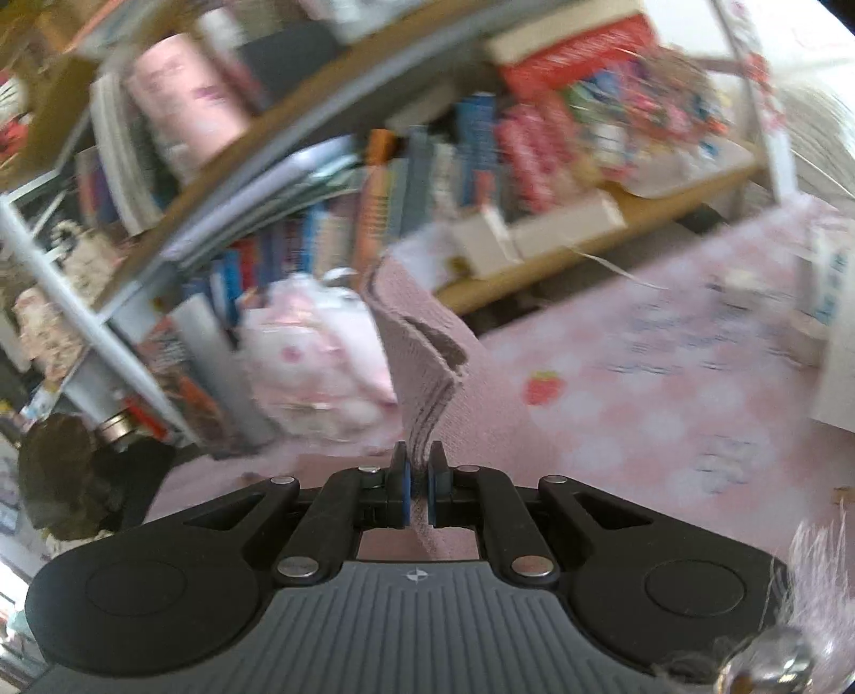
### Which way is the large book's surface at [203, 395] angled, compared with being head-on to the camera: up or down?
down

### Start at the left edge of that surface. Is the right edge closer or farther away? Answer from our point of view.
closer

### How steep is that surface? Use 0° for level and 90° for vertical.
75 degrees

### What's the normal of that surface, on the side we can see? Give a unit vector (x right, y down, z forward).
[-0.36, 0.48, -0.80]

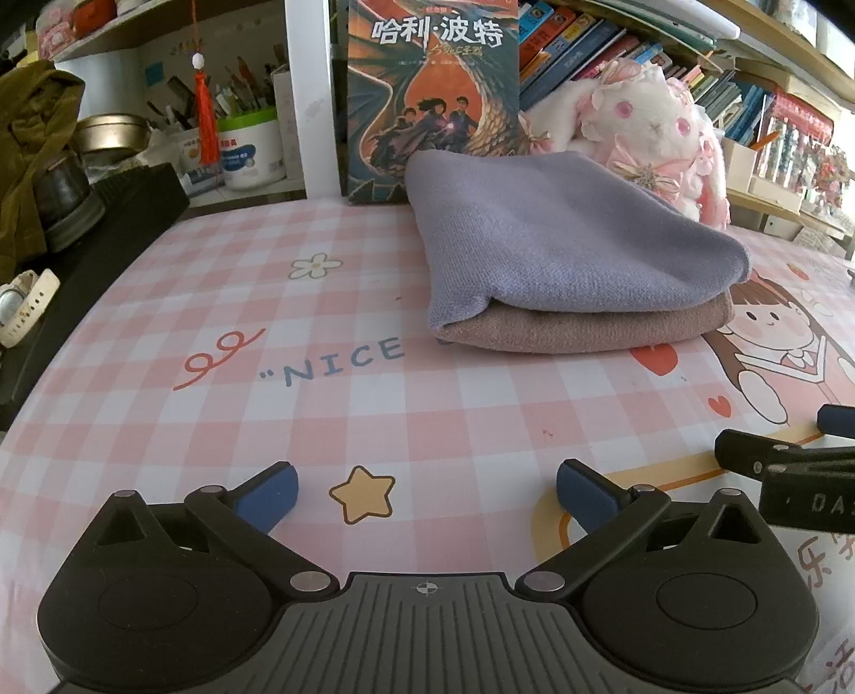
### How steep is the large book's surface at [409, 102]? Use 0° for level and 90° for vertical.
75 degrees

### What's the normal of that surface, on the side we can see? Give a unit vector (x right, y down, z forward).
[-0.16, 0.42, -0.89]

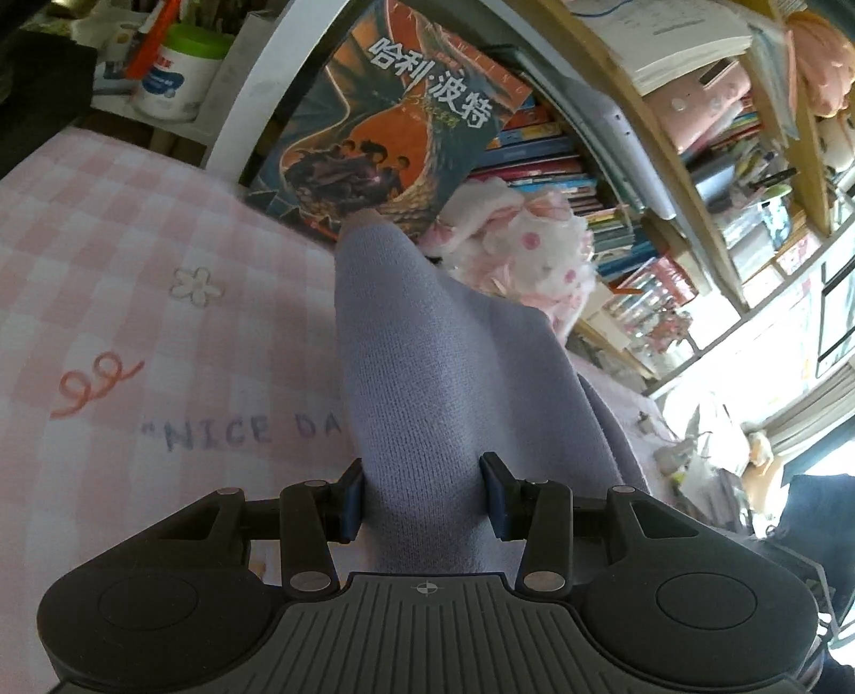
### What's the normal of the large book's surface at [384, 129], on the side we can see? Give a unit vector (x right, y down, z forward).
[0.13, 0.49, -0.86]

